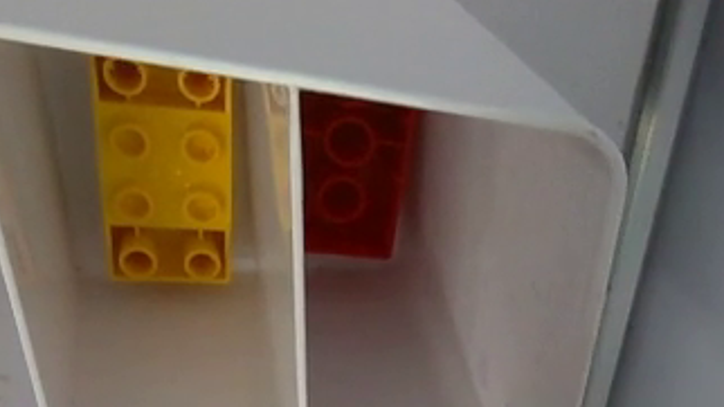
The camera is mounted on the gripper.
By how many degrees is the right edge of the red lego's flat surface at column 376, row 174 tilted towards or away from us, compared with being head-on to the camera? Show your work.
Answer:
Normal (right, down, forward): (0.13, 0.39, -0.91)
Result: Away by 9 degrees
